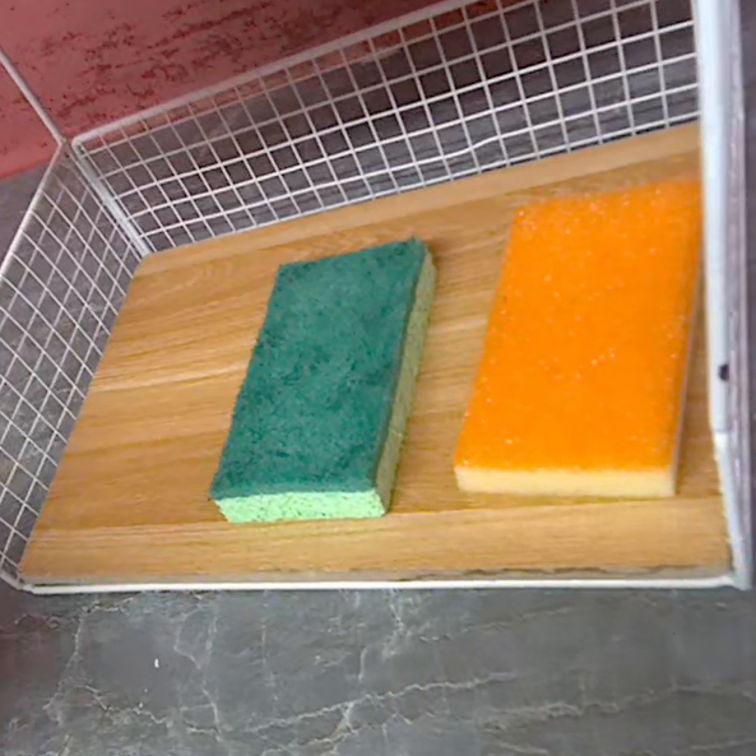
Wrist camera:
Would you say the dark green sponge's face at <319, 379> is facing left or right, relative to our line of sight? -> left
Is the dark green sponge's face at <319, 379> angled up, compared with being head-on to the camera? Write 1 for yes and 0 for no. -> 1
